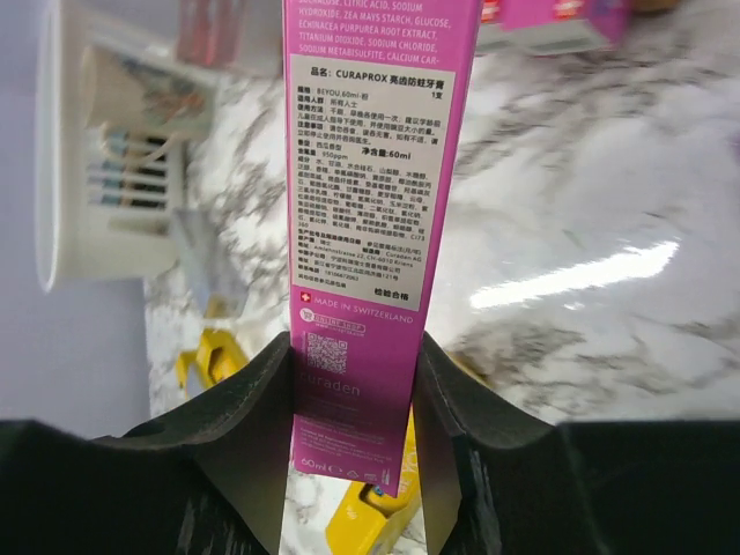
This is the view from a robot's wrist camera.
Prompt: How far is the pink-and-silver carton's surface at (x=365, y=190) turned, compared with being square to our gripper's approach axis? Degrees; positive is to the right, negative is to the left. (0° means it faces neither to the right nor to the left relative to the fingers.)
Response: -14

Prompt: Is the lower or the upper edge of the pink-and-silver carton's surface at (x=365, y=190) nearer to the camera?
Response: Upper.

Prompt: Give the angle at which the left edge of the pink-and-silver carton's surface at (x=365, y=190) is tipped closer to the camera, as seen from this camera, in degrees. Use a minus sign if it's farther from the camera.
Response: -14

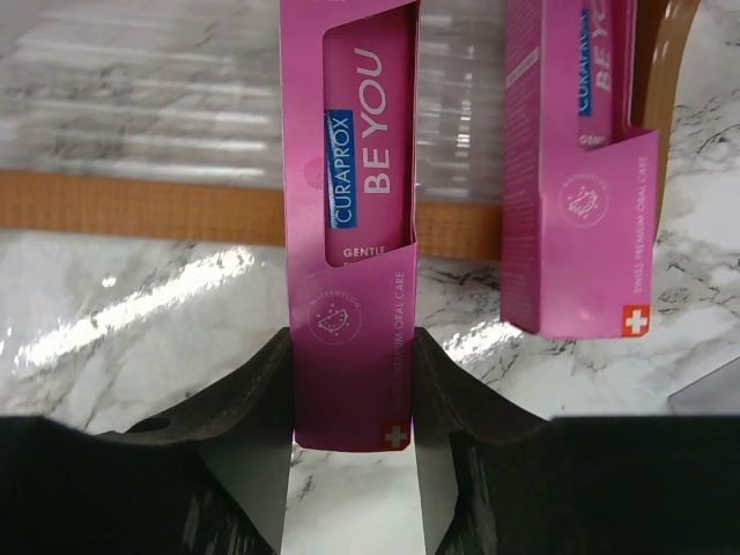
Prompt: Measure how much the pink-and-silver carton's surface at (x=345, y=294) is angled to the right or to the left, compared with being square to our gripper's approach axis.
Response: Right by 7°.

